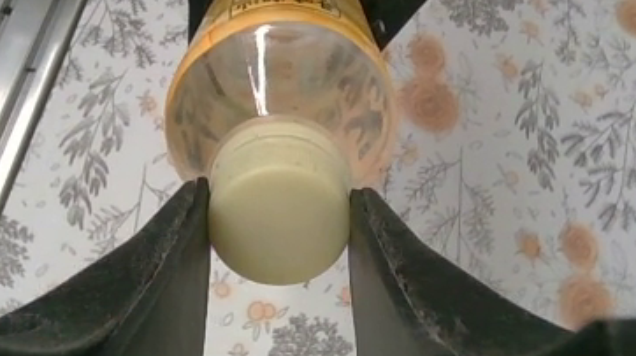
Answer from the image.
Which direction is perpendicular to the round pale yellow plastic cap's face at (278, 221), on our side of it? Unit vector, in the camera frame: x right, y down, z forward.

(0.06, 0.44, -0.89)

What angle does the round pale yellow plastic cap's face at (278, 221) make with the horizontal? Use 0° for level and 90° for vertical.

47 degrees.

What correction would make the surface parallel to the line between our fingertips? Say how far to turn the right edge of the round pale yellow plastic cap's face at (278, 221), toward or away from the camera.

Turn it 2 degrees toward the camera.

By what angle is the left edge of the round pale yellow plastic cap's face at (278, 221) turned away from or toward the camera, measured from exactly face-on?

1 degree toward the camera.

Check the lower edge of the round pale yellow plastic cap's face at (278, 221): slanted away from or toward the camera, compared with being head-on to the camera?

Away from the camera.

